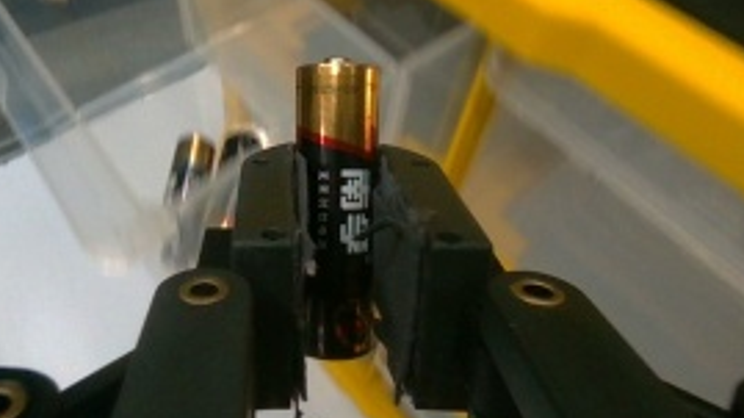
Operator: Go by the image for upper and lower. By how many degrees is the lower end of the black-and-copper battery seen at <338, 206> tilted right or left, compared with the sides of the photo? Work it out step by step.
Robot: Ends: lower <340, 358>; upper <336, 59>
Result: right by 1°
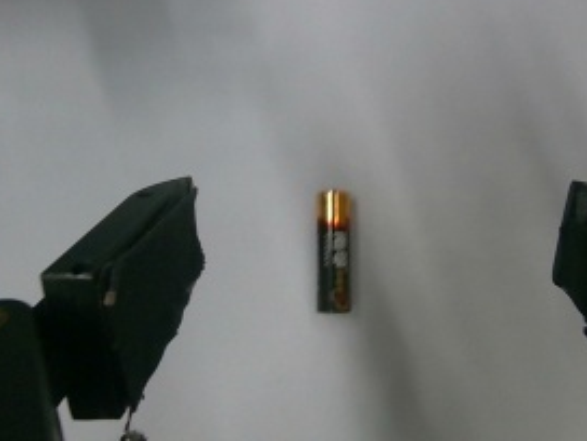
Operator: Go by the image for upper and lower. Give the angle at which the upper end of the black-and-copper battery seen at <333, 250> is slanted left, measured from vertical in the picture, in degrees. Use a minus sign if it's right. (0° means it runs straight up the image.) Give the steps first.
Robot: Ends: upper <332, 191>; lower <335, 312>
Result: 1
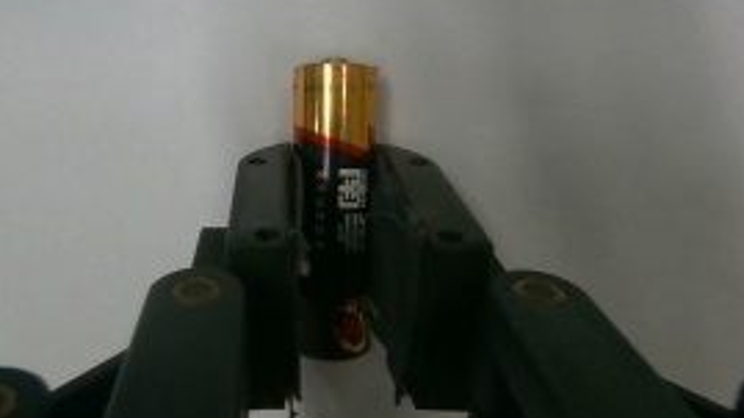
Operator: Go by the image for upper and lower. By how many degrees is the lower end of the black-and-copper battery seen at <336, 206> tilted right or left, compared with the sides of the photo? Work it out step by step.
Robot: Ends: lower <335, 358>; upper <336, 59>
Result: 0°
